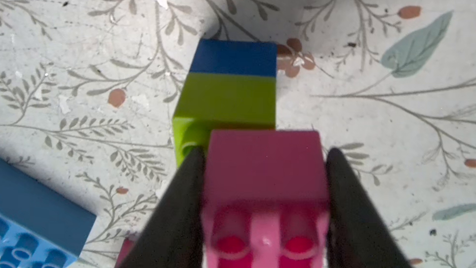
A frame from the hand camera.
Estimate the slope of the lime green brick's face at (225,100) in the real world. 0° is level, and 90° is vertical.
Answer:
85 degrees
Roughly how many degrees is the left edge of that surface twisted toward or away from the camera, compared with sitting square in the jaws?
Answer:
Toward by 2 degrees
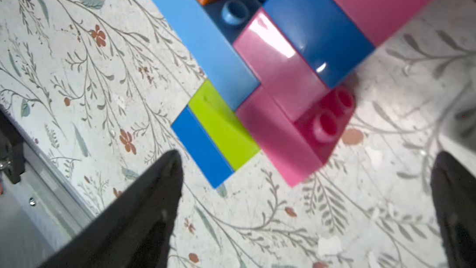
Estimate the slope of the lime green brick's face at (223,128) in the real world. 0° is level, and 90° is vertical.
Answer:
4 degrees
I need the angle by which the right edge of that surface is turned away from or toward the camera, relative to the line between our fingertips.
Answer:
Toward by 24 degrees
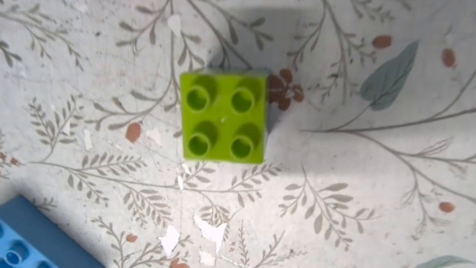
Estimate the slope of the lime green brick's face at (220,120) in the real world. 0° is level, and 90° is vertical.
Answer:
3 degrees
